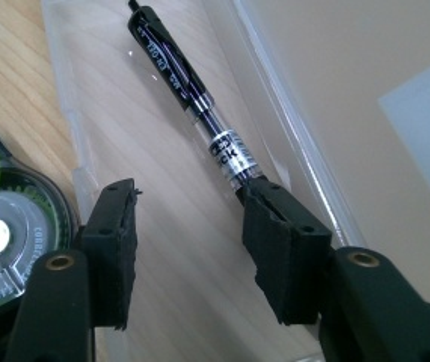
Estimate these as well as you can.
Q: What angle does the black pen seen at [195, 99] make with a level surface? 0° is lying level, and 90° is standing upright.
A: 4 degrees.
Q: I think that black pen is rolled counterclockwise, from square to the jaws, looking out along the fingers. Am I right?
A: Yep.
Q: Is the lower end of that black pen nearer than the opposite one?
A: Yep.
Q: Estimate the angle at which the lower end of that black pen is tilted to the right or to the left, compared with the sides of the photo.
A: To the right by 34 degrees.
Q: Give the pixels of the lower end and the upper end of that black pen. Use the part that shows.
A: [256, 191] and [129, 0]
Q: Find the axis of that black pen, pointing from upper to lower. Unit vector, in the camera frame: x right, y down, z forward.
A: x=0.52, y=0.84, z=-0.17
